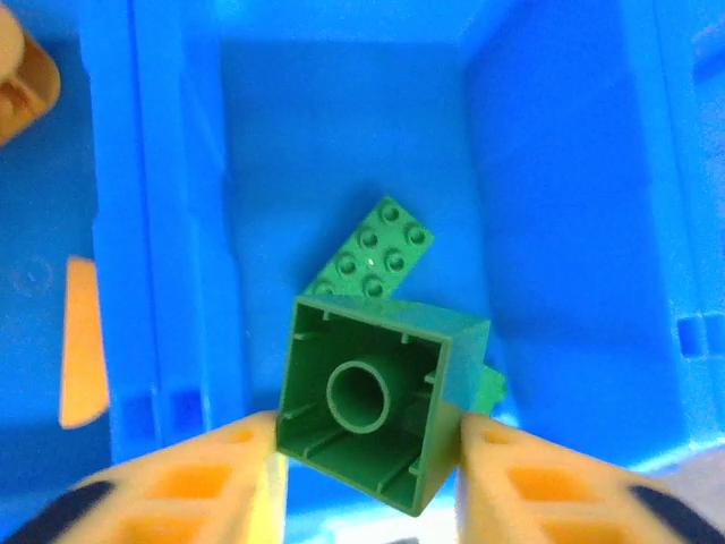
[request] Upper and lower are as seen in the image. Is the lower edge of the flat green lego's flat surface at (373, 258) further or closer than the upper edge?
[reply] Closer
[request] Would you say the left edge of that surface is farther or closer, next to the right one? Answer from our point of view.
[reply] Closer
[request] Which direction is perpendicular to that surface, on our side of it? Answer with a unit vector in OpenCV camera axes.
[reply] x=0.19, y=-0.11, z=-0.97
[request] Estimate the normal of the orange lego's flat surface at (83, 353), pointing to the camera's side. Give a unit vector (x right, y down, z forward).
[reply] x=0.19, y=-0.07, z=-0.98
